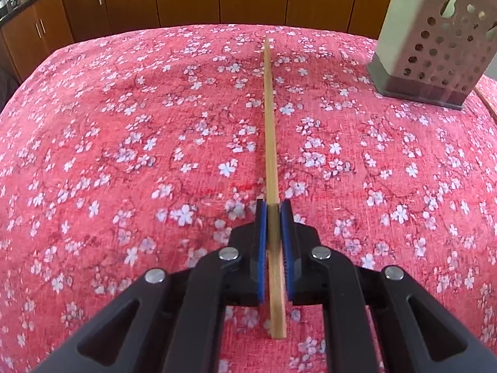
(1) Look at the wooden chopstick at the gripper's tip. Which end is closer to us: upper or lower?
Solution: the lower end
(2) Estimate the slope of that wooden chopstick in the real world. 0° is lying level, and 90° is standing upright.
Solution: 1 degree
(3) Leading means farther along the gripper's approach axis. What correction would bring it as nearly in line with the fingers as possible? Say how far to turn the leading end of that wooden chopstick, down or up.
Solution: turn it down by 35 degrees
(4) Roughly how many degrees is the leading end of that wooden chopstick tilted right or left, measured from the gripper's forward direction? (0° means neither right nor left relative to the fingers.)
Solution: left by 2 degrees
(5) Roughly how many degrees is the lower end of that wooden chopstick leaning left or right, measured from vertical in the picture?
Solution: right by 2 degrees
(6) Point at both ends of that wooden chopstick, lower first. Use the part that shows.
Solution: (278, 338) and (266, 36)
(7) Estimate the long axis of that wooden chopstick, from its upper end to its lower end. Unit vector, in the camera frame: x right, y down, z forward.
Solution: (-0.03, 0.86, -0.51)
